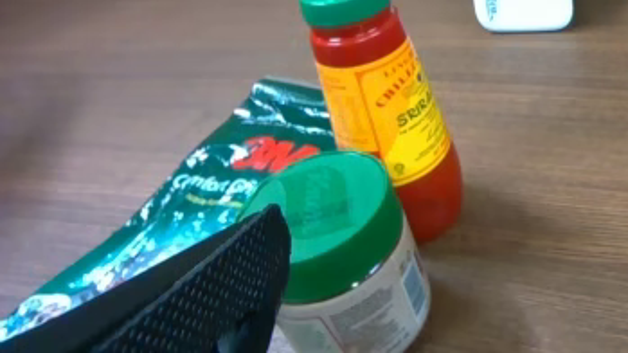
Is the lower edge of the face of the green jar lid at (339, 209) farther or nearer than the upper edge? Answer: Nearer.
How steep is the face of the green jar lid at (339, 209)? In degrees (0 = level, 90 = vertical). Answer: 3°.
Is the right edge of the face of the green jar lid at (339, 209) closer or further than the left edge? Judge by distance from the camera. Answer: Closer.
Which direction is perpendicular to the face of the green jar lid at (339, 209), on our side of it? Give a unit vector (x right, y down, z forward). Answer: (-0.30, -0.71, -0.63)
